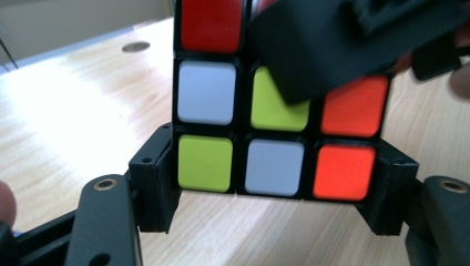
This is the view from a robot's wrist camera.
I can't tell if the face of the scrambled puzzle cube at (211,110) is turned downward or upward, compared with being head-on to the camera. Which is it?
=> downward
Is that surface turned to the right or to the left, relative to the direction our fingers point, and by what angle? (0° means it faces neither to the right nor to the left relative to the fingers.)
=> 4° to the left
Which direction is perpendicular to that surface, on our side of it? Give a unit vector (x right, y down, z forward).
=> x=-0.06, y=0.26, z=-0.96
